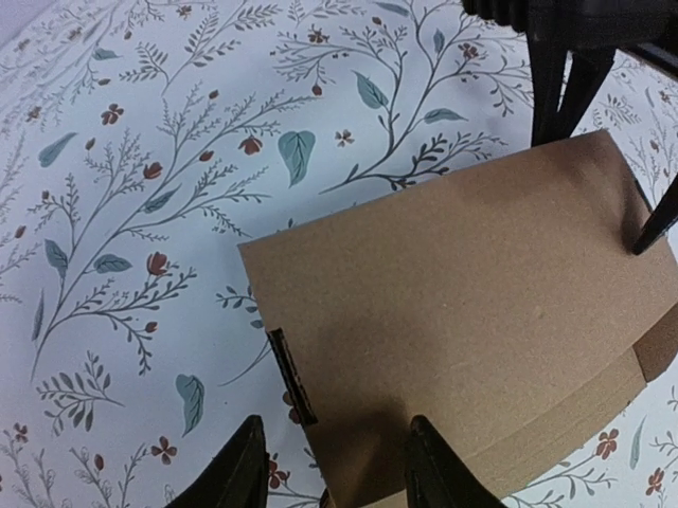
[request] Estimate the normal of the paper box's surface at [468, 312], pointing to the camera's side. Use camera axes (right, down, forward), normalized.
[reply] x=0.05, y=-0.32, z=-0.95
